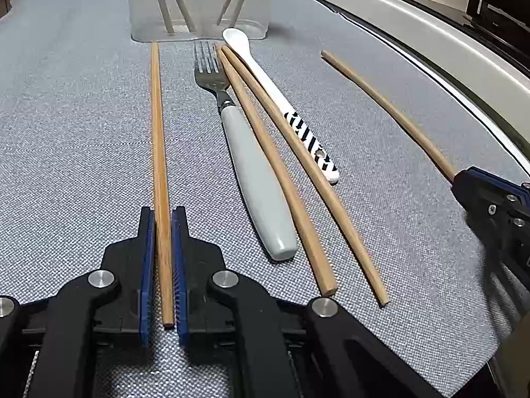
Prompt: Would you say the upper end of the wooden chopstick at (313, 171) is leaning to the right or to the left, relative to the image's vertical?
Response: left

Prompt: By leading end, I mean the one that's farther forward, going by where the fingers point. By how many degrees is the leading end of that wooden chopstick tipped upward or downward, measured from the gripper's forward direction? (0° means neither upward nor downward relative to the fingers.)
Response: 22 degrees up

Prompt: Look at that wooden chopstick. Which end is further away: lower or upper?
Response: upper

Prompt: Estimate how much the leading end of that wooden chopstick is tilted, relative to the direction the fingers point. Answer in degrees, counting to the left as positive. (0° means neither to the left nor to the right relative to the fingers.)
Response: 8

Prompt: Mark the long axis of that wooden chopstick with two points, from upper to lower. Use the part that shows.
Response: (223, 46) and (387, 304)

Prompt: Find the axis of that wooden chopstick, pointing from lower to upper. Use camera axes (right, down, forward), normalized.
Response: [-0.35, -0.74, 0.58]

